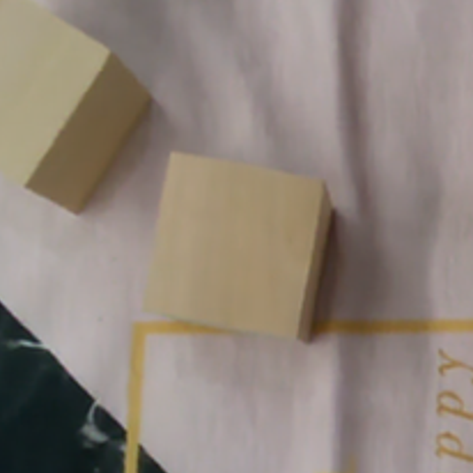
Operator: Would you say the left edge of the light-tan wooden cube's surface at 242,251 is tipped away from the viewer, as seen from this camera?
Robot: Yes
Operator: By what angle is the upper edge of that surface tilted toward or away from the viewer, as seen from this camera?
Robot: Away by 8 degrees
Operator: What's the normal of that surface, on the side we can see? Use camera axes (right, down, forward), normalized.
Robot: x=-0.17, y=-0.15, z=-0.97
